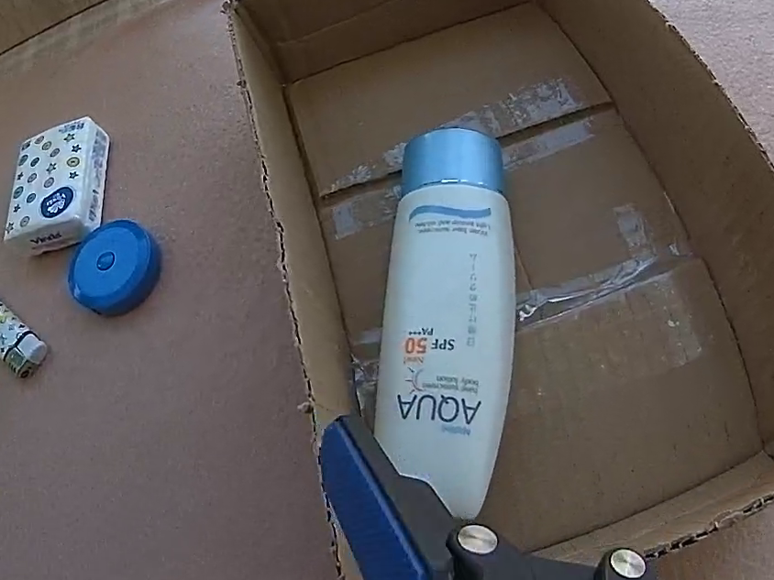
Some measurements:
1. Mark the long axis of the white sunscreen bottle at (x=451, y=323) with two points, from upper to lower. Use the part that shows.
(x=450, y=128) and (x=427, y=515)
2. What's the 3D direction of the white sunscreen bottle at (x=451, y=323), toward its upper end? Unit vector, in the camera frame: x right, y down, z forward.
(0.08, -0.91, 0.40)
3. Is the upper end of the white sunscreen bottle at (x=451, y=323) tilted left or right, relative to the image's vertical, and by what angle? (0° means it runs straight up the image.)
right by 3 degrees
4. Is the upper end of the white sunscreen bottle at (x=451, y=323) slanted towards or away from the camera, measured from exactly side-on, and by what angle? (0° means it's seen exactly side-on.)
away by 24 degrees
